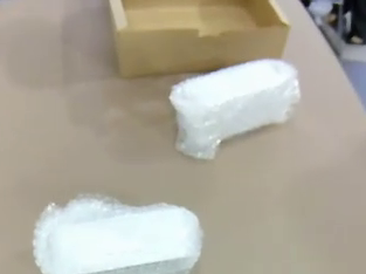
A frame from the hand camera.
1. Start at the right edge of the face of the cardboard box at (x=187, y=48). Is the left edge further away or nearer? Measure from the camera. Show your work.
Normal (right, down, forward): (0.17, 0.76, -0.63)
Result: Nearer
